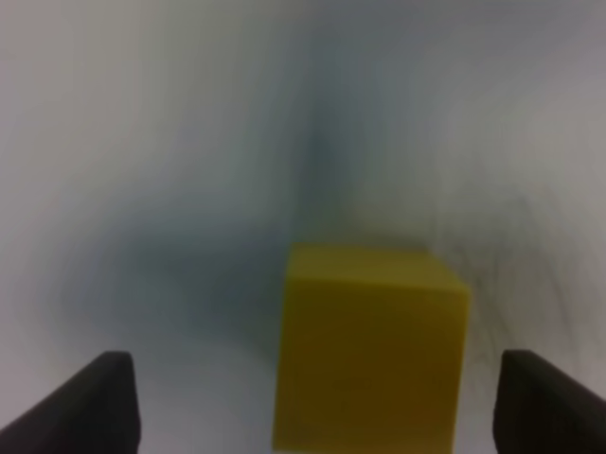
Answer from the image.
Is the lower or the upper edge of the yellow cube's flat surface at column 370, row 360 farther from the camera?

Lower

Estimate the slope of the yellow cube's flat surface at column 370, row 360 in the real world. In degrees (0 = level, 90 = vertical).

1°

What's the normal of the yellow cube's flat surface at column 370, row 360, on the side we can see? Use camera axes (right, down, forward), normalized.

(-0.03, 0.14, -0.99)

